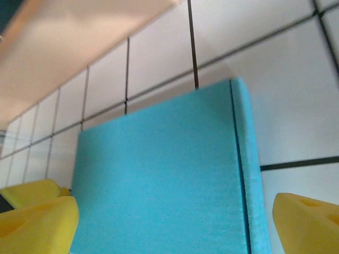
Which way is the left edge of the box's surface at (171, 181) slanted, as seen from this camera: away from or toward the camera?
Away.
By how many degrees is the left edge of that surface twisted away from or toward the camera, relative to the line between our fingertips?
37 deg away.
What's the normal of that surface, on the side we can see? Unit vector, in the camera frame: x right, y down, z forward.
x=-0.62, y=-0.24, z=-0.75
